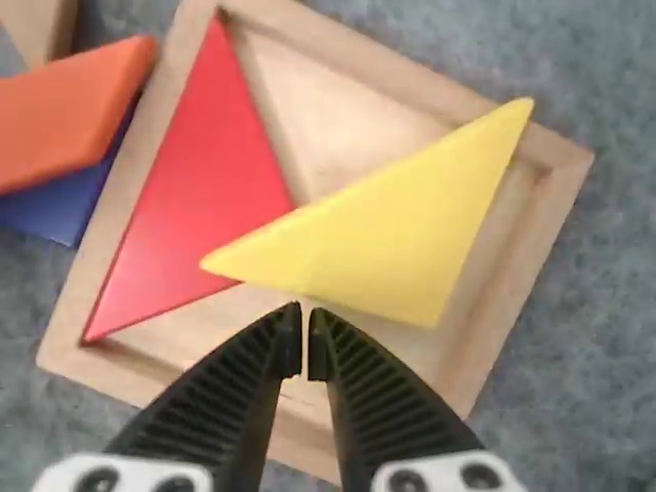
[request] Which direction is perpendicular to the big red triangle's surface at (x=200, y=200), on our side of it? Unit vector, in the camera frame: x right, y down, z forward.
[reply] x=0.05, y=0.13, z=-0.99
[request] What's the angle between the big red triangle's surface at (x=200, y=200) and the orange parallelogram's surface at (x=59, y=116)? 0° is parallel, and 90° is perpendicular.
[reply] 6 degrees
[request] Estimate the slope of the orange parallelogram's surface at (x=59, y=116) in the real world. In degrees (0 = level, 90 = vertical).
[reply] 5 degrees
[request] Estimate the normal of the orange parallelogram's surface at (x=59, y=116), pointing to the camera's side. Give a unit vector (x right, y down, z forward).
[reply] x=0.10, y=0.03, z=-0.99
